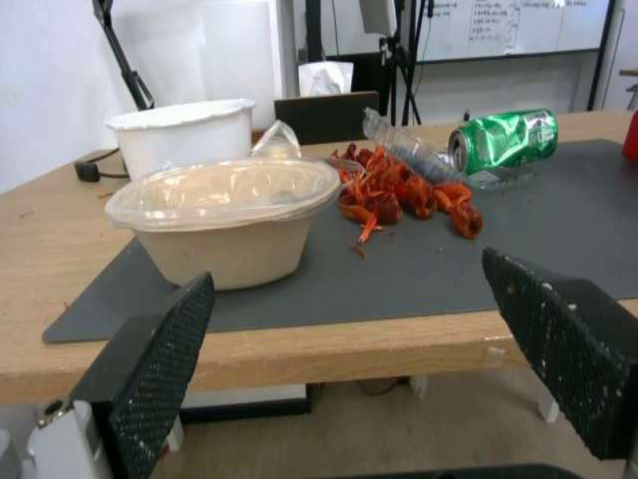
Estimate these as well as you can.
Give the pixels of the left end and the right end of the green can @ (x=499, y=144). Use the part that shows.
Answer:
(x=449, y=155) and (x=557, y=132)
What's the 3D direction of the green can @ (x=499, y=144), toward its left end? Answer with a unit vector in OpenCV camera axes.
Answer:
(-0.98, 0.17, -0.07)
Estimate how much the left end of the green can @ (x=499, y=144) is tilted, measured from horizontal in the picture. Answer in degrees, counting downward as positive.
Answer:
12
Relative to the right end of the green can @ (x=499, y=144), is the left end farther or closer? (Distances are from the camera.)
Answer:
Closer
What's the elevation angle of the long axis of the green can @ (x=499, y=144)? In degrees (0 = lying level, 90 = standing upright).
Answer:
4°
